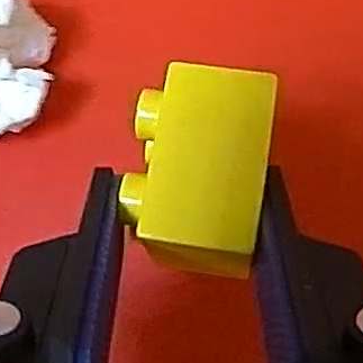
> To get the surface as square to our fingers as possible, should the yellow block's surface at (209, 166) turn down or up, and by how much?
Turn it 44° down.
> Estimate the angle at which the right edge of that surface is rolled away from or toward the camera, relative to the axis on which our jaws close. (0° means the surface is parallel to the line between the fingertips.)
6° toward the camera.
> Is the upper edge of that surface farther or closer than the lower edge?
Farther.
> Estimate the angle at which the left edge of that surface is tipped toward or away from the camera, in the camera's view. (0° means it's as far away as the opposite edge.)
4° away from the camera.
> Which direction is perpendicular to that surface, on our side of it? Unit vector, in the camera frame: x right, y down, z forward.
[-0.11, -0.27, -0.96]
